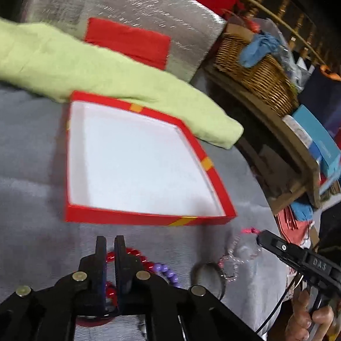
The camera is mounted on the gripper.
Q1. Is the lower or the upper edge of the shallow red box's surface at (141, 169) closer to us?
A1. Lower.

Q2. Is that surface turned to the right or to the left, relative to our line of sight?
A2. Right.

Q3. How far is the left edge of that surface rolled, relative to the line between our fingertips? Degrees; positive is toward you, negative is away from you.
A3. 17

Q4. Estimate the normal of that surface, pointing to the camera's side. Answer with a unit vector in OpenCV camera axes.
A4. x=0.54, y=-0.65, z=-0.53

